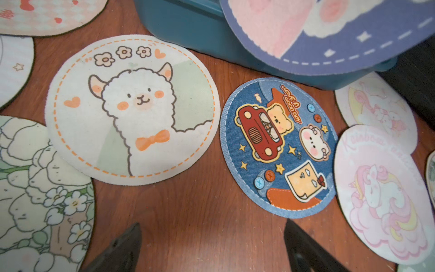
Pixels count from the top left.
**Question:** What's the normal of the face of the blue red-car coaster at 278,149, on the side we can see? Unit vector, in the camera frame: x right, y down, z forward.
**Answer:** (0.26, -0.32, -0.91)

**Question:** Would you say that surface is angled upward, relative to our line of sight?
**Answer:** yes

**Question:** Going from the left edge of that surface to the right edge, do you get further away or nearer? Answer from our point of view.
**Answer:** further away

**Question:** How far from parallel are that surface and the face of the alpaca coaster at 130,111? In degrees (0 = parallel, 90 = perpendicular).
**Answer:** 1 degree

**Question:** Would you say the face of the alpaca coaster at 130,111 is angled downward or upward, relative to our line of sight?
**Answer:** up

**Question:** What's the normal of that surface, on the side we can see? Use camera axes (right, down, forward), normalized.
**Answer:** (0.25, -0.32, -0.91)

